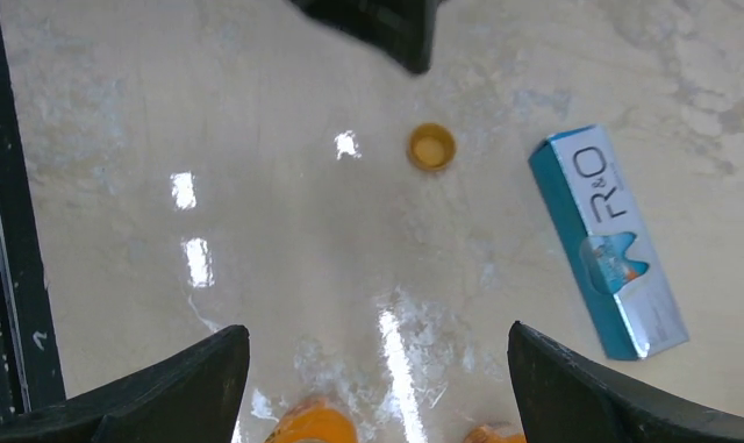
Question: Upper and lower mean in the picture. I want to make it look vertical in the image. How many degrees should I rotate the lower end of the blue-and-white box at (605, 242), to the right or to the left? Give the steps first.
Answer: Ends: lower (652, 356); upper (559, 132)
Result: Turn it to the left by 23°

